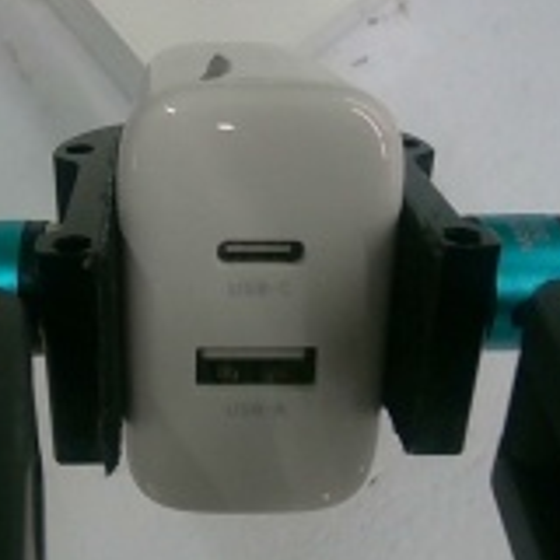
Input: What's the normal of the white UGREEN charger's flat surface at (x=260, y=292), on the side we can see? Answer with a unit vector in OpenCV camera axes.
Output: x=0.11, y=0.32, z=-0.94
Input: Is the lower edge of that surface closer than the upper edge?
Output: No.
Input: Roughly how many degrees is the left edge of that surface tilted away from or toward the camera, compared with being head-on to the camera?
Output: 5° toward the camera.
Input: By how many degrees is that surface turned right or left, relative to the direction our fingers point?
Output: 2° left.
